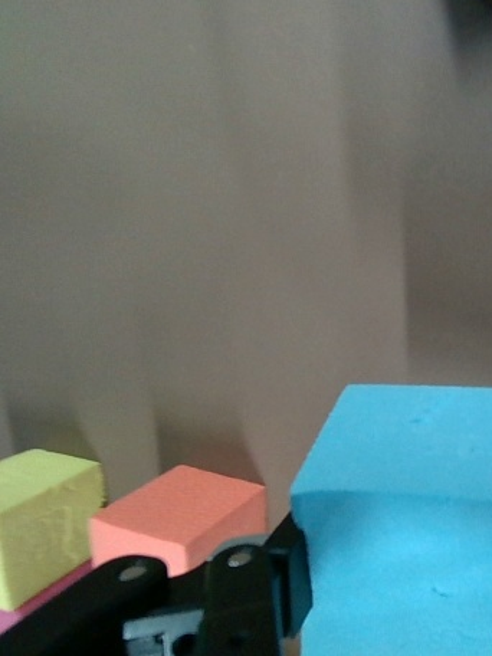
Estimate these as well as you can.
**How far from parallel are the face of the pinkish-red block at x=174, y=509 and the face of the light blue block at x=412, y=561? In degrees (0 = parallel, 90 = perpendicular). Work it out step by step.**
Normal (right, down, forward): [-0.04, -0.97, -0.26]
Other normal: [-0.45, 0.26, -0.85]
Result: 89 deg.

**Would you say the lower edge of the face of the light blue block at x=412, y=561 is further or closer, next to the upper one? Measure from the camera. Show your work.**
Normal (right, down, forward): [-0.45, 0.26, -0.85]
Result: Further.

